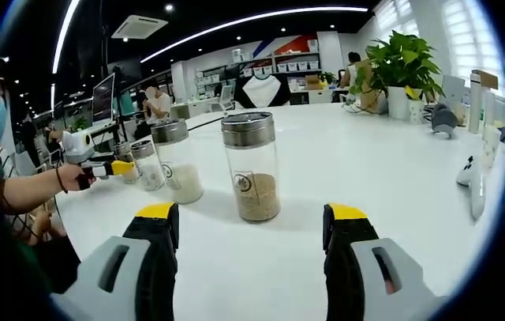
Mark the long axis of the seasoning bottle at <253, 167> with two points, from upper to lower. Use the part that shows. <246, 112> and <260, 221>
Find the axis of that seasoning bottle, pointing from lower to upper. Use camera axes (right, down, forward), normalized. (-0.12, -0.92, -0.38)
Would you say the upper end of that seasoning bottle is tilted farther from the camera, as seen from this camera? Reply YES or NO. NO
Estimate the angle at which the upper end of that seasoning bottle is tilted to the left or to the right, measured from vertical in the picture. 7 deg to the left
